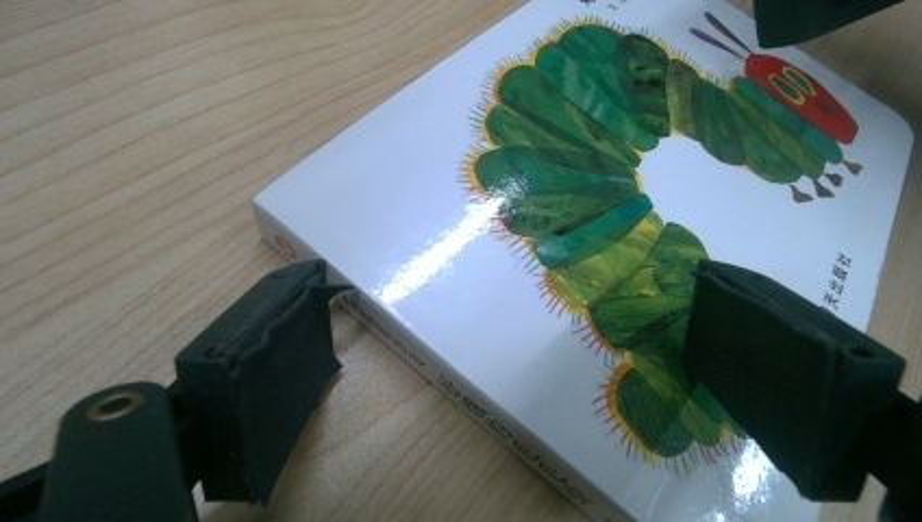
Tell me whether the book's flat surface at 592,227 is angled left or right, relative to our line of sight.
right
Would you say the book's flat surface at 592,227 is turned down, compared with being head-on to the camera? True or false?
false
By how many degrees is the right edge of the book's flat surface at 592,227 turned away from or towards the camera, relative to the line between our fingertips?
13 degrees away
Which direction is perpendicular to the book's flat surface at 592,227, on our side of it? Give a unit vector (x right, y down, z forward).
(0.22, -0.43, -0.87)
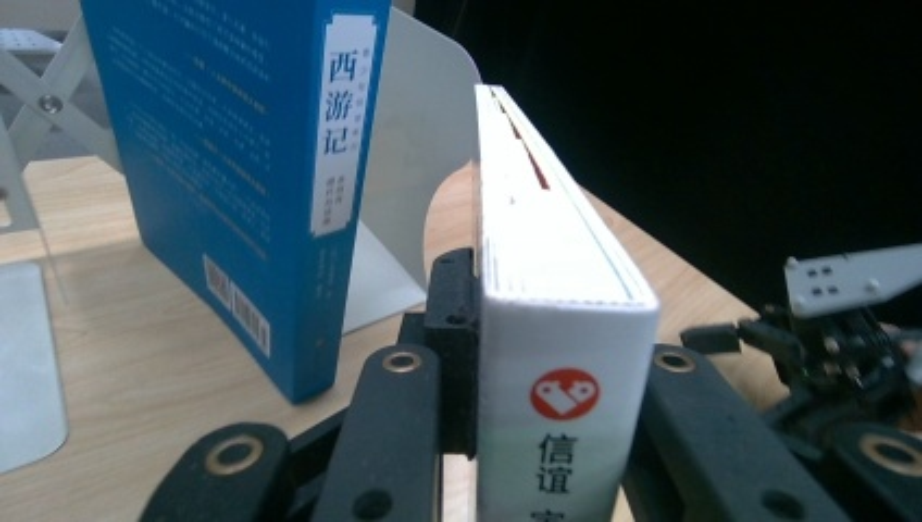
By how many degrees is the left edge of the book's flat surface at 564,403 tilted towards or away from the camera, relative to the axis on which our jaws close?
2 degrees away
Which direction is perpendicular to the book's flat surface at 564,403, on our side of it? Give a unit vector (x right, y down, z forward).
(-0.04, 0.42, -0.91)
